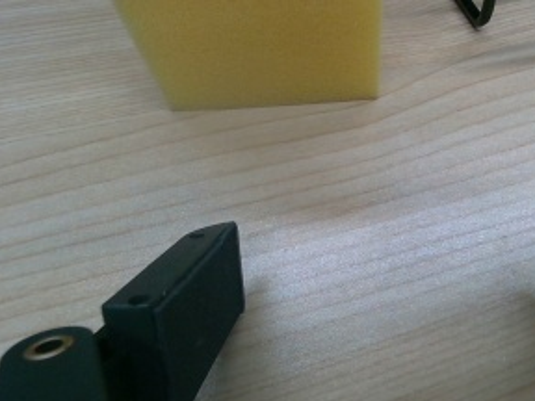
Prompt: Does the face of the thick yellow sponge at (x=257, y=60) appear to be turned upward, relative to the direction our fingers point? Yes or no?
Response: no

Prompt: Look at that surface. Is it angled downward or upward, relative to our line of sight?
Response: down

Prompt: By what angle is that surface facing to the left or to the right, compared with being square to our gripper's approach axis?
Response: 7° right

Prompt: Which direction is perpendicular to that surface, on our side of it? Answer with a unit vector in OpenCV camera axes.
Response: [-0.03, 0.84, -0.54]

